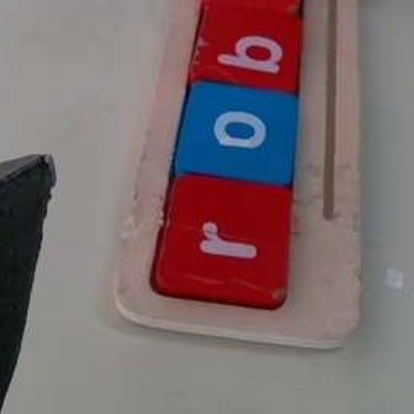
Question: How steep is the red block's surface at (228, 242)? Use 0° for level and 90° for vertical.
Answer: 2°

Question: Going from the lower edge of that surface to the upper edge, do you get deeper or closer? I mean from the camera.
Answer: Deeper

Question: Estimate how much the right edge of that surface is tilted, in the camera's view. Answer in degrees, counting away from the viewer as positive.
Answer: 4

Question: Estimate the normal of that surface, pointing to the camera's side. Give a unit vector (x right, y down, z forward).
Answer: (0.04, -0.44, -0.90)

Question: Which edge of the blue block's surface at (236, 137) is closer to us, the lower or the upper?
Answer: Lower

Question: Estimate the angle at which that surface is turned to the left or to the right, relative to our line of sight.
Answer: 5° right

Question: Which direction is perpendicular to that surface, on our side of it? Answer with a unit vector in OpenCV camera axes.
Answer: (0.04, -0.46, -0.89)

